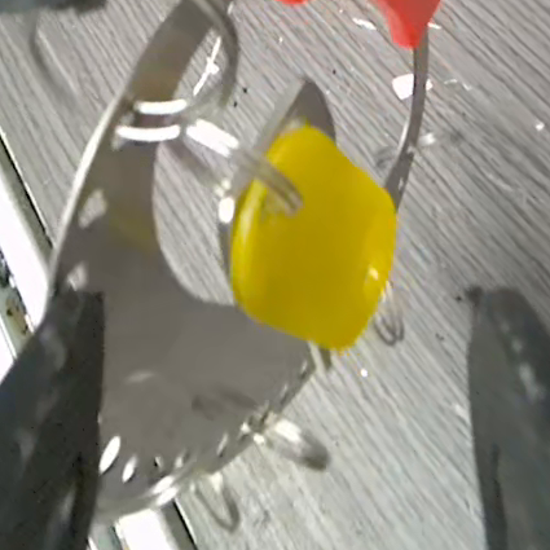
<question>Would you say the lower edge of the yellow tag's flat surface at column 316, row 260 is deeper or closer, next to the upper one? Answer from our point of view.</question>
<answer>Deeper</answer>
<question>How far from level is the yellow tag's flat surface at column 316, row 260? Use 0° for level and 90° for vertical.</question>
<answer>69°</answer>
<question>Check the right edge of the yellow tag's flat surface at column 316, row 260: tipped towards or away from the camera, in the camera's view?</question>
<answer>Away</answer>
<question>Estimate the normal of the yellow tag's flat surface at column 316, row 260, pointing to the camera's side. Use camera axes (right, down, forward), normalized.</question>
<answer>[0.60, 0.39, -0.70]</answer>
